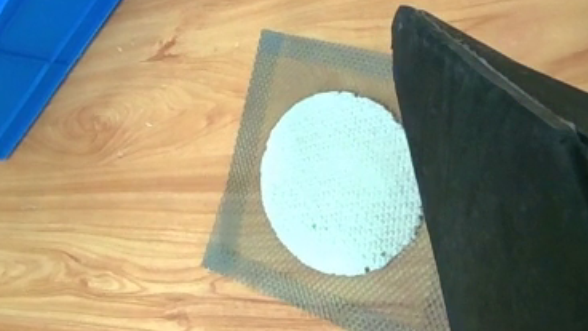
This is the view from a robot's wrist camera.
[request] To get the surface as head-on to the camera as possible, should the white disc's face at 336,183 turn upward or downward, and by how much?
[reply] turn it up by 1 degree
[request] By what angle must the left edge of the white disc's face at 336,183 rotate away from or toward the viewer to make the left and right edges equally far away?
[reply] turn it toward the viewer by 25 degrees
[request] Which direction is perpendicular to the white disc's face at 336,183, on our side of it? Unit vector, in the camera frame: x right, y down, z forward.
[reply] [-0.48, -0.01, -0.88]
